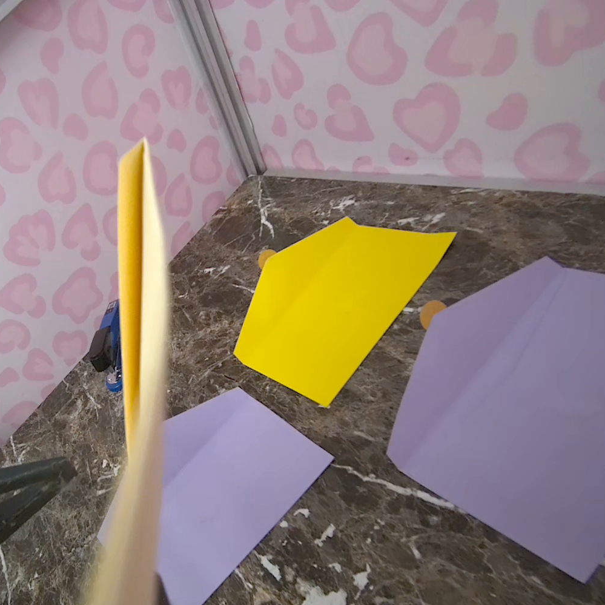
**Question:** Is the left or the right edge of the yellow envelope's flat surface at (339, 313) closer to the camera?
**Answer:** the right edge

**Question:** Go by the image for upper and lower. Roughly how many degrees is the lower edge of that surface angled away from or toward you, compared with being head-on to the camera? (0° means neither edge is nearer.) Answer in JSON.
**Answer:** {"direction": "toward", "degrees": 41}

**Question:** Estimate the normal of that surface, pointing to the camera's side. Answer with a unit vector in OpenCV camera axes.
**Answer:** [-0.26, -0.65, -0.71]

